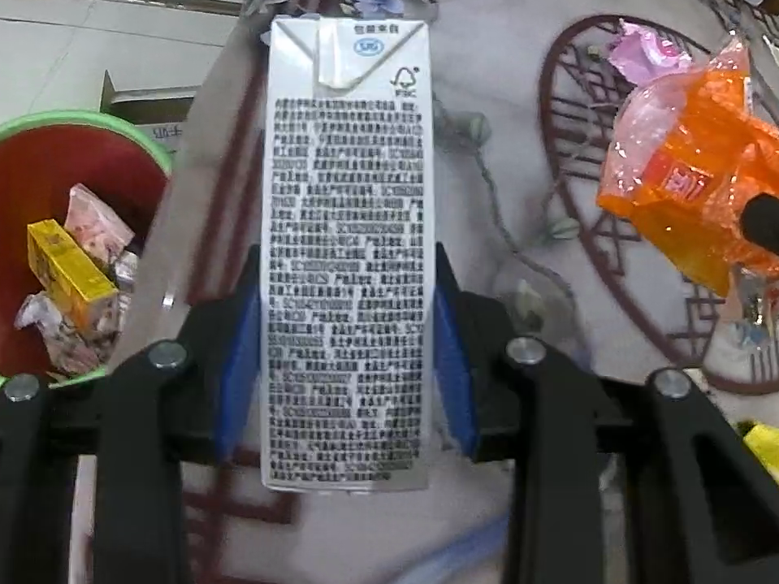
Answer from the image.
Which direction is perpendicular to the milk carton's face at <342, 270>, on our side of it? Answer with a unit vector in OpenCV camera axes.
[0.13, 0.08, -0.99]
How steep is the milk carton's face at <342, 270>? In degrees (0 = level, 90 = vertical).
24 degrees
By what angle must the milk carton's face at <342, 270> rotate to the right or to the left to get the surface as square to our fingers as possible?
turn it left by 2 degrees
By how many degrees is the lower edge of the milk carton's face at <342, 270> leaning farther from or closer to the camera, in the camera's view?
farther by 2 degrees
